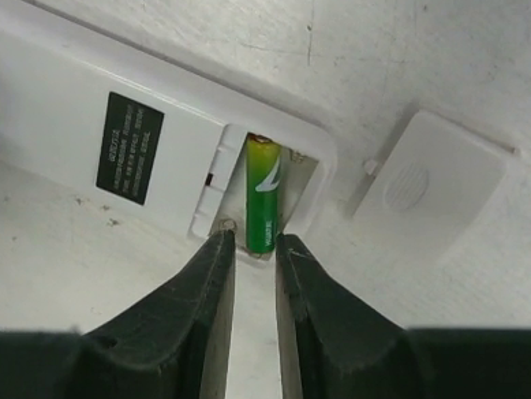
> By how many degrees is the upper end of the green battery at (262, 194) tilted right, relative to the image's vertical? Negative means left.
2
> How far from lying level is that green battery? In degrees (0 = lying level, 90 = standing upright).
0°
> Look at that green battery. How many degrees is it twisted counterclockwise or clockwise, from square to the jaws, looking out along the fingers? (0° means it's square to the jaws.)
Clockwise by 1°
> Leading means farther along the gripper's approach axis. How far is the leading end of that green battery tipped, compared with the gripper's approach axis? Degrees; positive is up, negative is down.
75
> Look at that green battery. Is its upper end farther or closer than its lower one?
Closer
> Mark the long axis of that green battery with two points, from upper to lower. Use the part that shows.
(264, 134) and (260, 253)
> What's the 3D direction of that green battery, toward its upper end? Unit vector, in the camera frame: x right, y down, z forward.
[0.03, -0.80, -0.60]
